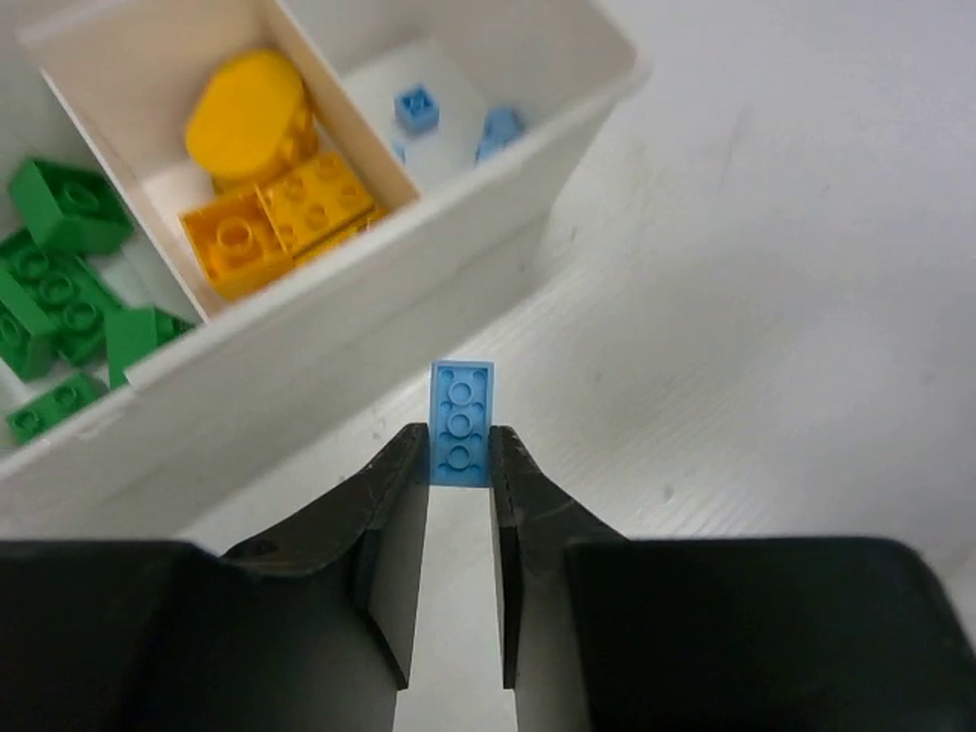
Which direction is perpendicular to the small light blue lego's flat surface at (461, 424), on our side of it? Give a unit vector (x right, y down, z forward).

[0.11, 0.05, -0.99]

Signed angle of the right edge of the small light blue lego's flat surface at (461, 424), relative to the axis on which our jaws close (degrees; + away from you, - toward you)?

7

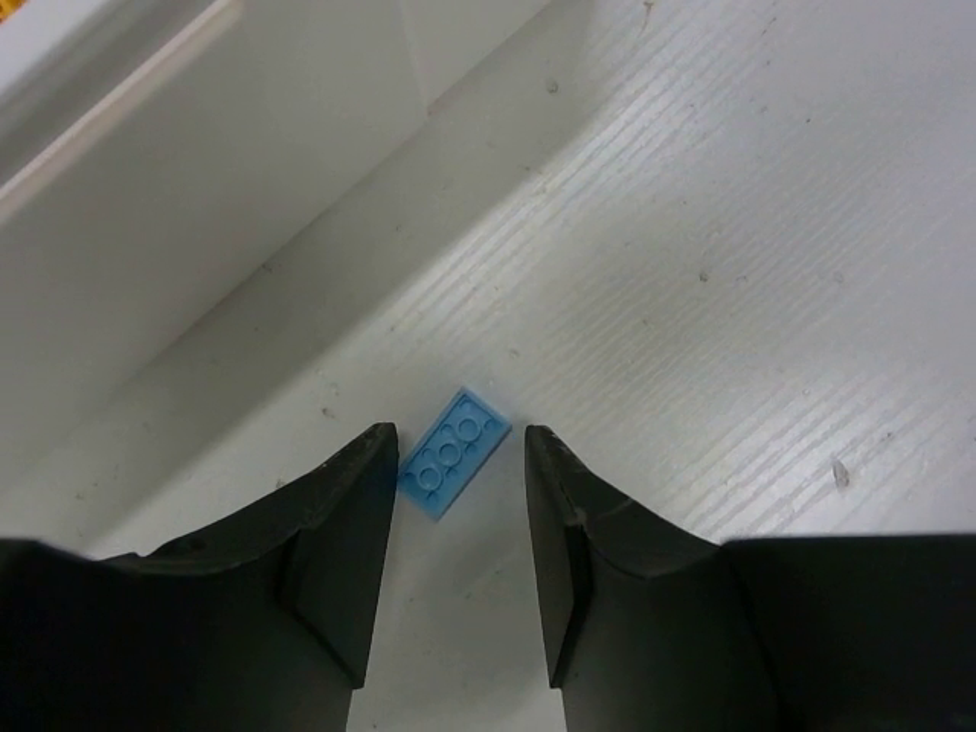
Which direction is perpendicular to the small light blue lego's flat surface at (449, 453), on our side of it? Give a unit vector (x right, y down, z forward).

[0.02, -0.08, -1.00]

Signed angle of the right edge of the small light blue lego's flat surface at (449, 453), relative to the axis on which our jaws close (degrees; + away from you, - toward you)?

2

